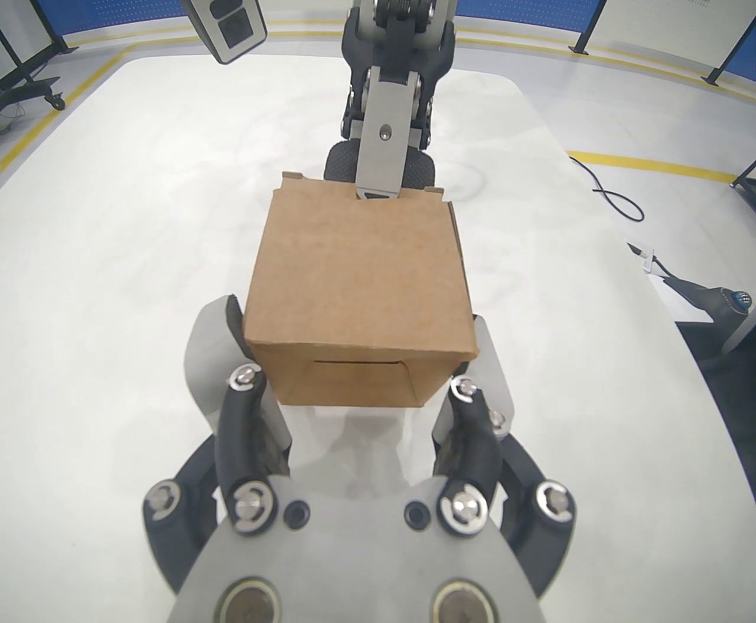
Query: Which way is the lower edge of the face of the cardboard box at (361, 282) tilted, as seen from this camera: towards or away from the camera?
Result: Towards the camera
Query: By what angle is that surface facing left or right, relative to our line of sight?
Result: 3° right
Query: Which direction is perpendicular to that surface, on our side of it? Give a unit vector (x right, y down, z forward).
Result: x=0.09, y=-0.55, z=-0.83
